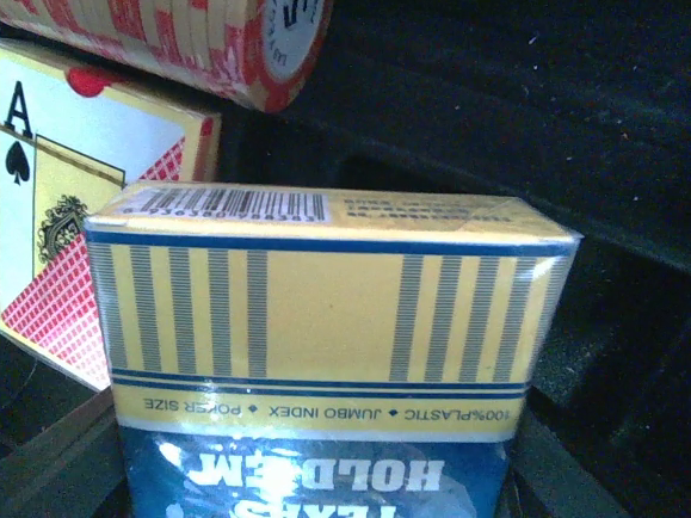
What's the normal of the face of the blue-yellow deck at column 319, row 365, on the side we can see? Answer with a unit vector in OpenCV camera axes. (0.08, 0.36, -0.93)
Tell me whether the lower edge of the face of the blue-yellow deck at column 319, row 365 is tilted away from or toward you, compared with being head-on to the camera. away
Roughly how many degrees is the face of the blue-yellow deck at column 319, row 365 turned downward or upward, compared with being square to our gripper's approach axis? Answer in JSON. {"direction": "up", "degrees": 8}
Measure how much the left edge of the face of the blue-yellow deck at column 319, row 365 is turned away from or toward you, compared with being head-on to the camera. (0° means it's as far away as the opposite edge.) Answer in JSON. {"direction": "toward", "degrees": 2}
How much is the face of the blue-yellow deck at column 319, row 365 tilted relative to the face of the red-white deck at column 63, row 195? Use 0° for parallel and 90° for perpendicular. 22 degrees
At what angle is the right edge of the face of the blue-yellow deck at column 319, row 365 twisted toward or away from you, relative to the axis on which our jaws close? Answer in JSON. {"direction": "away", "degrees": 2}
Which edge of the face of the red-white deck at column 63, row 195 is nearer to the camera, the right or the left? right
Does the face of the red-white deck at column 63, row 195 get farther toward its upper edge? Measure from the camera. no
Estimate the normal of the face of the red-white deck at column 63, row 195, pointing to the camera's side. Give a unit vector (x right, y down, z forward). (-0.29, 0.34, -0.89)
